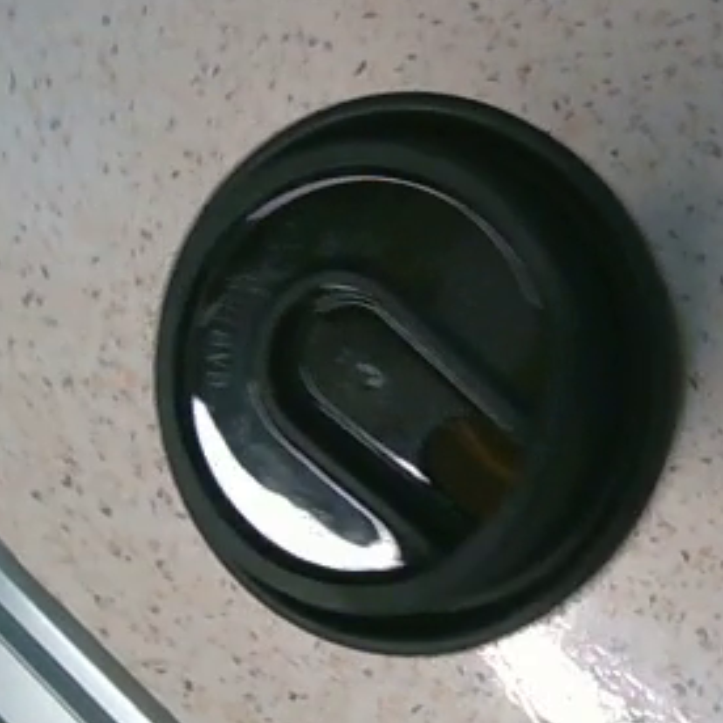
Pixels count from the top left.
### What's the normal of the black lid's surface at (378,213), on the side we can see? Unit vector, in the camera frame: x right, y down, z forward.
x=-0.48, y=-0.03, z=-0.88

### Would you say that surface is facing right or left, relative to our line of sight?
Left

